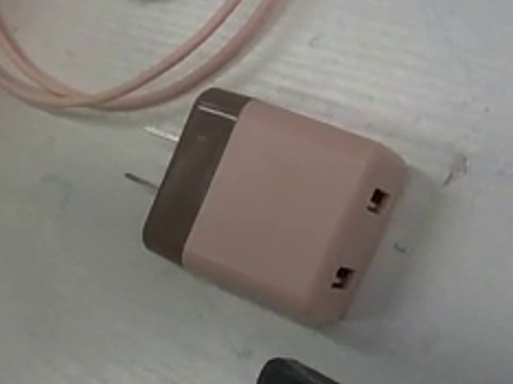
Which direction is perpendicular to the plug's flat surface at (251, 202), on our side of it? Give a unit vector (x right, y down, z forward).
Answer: x=-0.34, y=-0.15, z=-0.93
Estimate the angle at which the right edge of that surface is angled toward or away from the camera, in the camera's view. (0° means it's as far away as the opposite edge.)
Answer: 21° toward
